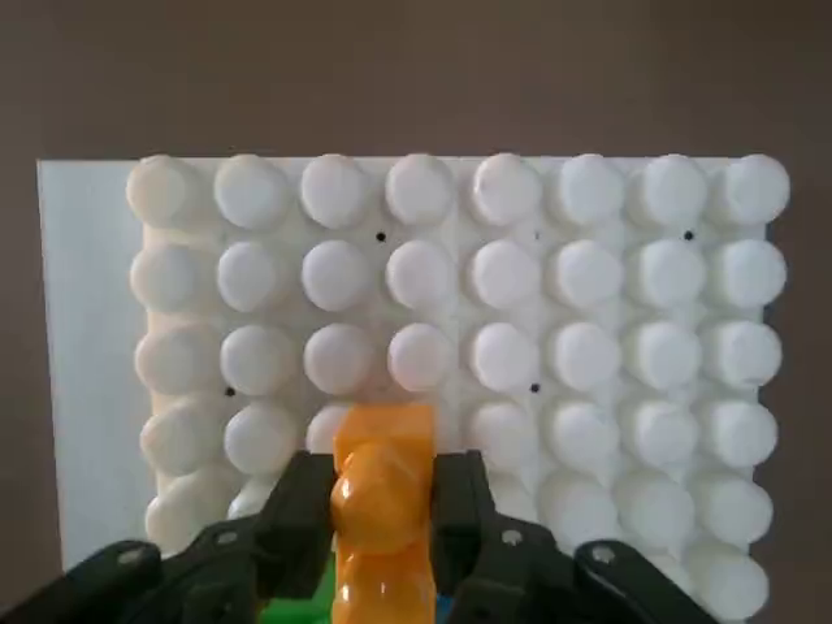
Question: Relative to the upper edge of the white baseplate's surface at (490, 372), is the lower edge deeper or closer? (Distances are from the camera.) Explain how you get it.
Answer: Normal (right, down, forward): x=0.01, y=0.08, z=-1.00
Result: deeper

